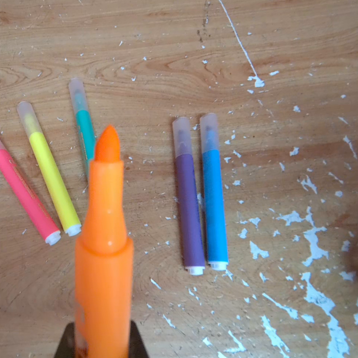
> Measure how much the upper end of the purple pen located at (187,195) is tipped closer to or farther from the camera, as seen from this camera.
Farther from the camera by 16°.
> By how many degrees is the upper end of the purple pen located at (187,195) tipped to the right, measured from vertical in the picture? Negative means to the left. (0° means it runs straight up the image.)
-6
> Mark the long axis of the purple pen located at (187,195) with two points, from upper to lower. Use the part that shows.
(179,117) and (195,275)
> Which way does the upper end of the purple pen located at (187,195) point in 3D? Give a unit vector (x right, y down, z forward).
(-0.10, -0.94, 0.32)
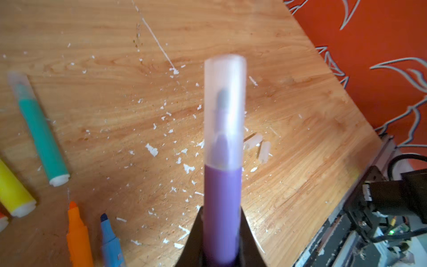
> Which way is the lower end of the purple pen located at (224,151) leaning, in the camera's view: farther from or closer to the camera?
Farther from the camera.
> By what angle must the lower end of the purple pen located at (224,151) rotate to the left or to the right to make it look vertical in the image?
Turn it to the right by 3°.
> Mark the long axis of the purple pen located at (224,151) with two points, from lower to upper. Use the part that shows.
(219,266) and (229,54)
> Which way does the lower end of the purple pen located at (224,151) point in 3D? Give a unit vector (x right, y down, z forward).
(-0.04, 0.99, 0.14)
